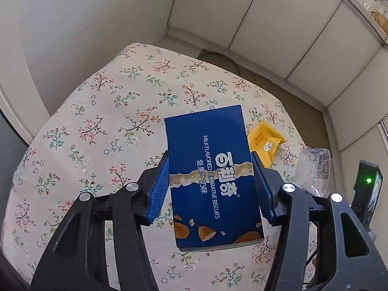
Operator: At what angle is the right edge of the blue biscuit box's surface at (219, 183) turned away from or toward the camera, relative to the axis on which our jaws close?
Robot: 6° toward.
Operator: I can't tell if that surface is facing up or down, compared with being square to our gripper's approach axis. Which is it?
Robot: Up.
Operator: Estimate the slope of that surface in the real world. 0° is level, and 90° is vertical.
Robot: 27°.
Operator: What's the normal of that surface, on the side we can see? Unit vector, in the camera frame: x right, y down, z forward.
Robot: x=-0.18, y=-0.28, z=-0.94
